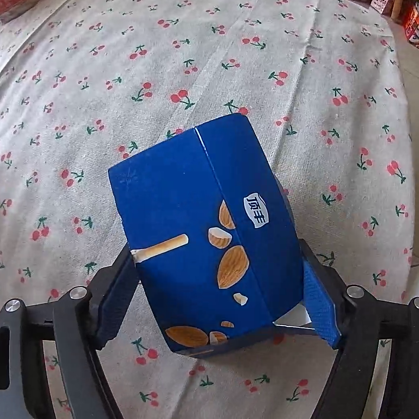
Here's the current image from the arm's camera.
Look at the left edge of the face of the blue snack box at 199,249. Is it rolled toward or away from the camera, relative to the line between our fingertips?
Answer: away from the camera
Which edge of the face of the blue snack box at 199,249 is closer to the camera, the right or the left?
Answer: the right edge
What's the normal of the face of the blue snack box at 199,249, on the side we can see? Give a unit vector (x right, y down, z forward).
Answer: [-0.21, -0.06, -0.98]
